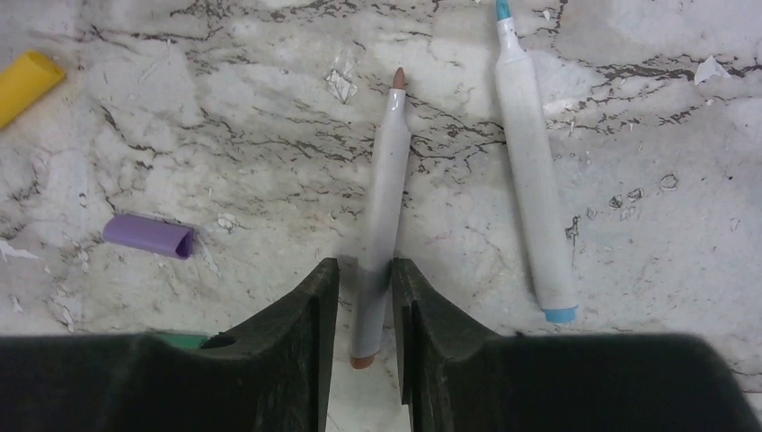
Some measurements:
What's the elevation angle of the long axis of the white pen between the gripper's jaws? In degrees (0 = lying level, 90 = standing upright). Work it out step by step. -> Ends: upper (401, 67); lower (361, 369)
Axis, lower to upper (right, down, forward): x=0.13, y=-0.96, z=-0.23
Up: x=-0.09, y=0.23, z=-0.97
Result: 0°
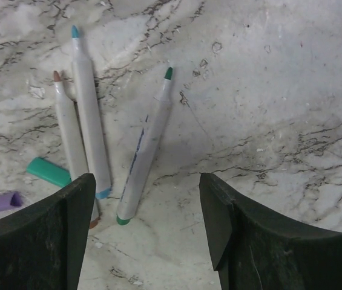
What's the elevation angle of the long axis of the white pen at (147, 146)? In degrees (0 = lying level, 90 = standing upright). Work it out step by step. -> Ends: upper (173, 68); lower (121, 225)
Axis, lower to upper (right, down, forward): x=0.33, y=-0.92, z=-0.22
Up: x=-0.11, y=0.28, z=-0.95
Result: 5°
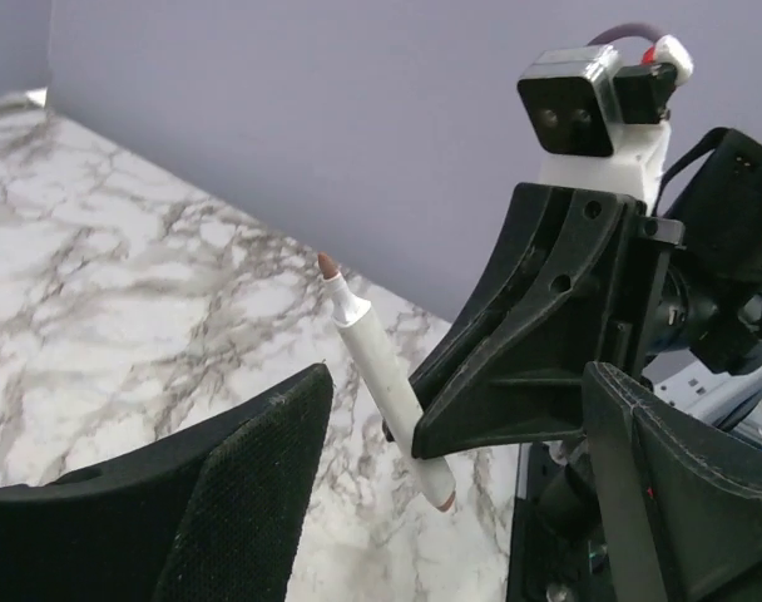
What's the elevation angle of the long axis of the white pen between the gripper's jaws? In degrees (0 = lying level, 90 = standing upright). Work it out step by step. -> Ends: upper (324, 251); lower (446, 511)
Axis, lower to upper (right, down, forward): x=-0.35, y=-0.82, z=-0.45
Up: x=0.39, y=-0.75, z=-0.54
Result: 47°
